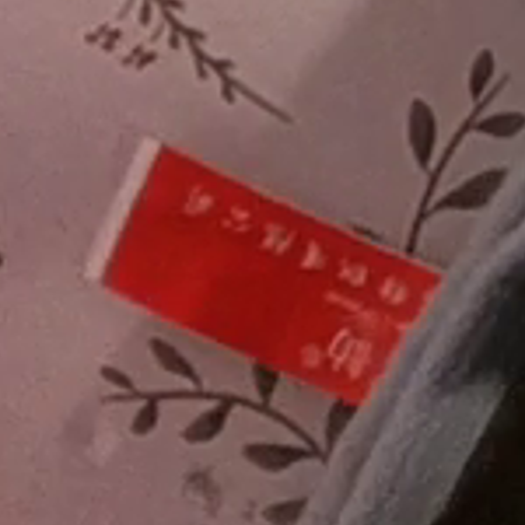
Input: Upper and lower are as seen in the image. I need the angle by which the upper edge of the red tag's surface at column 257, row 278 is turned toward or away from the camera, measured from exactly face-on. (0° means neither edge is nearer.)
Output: 13° toward
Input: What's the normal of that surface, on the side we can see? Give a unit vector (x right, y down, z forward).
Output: (0.01, 0.21, -0.98)
